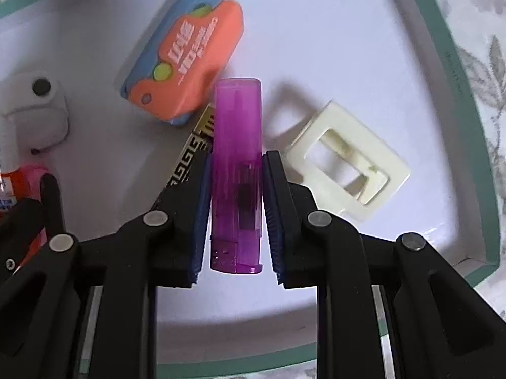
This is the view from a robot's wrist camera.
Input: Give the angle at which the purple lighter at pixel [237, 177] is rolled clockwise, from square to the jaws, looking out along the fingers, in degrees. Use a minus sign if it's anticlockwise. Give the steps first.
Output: Ends: upper [237, 78]; lower [236, 274]
Axis, lower to upper (right, down, forward): [0.00, -1.00, -0.07]
Fingers: [-0.06, -0.58, 0.81]
Result: 0
